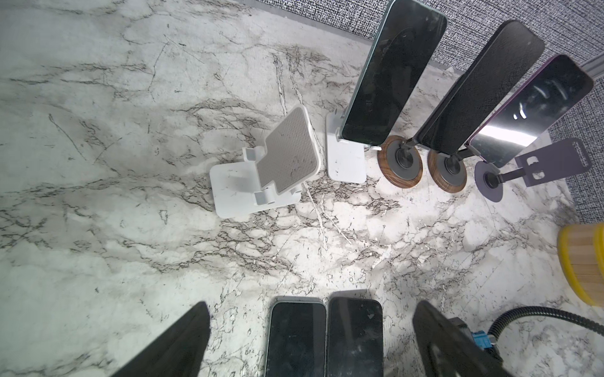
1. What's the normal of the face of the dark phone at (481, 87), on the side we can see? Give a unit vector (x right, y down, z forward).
x=0.07, y=0.65, z=-0.76
